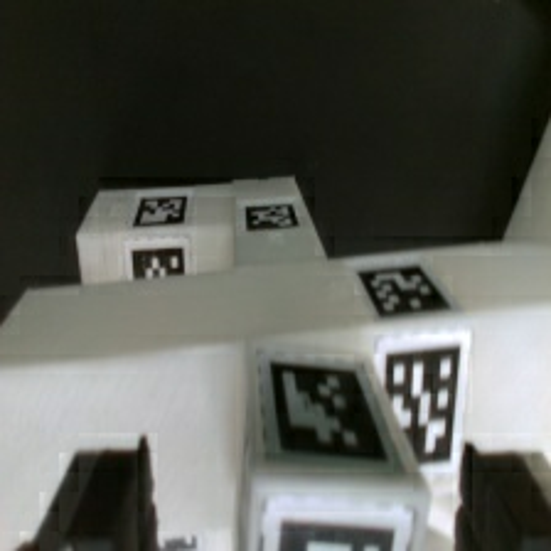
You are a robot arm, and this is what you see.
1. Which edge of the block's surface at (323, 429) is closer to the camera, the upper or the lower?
the lower edge
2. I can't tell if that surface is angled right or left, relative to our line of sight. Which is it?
right
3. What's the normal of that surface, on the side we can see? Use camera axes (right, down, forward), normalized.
x=0.15, y=-0.94, z=-0.32
